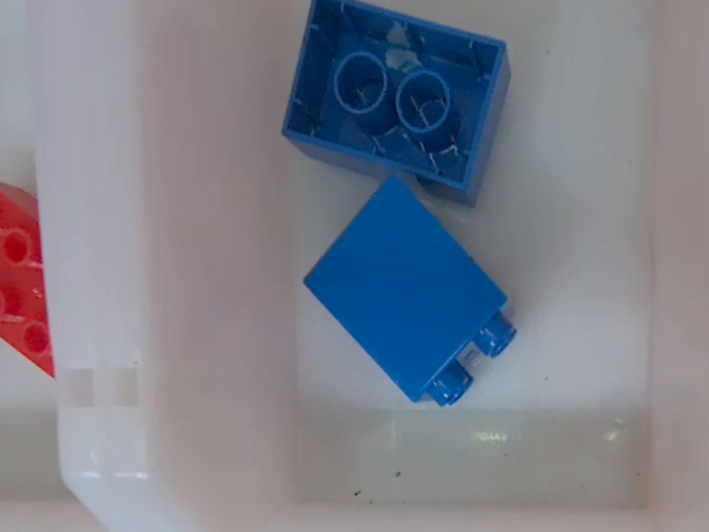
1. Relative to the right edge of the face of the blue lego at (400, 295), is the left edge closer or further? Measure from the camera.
further
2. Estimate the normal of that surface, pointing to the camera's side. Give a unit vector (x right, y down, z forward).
[-0.27, -0.12, -0.96]
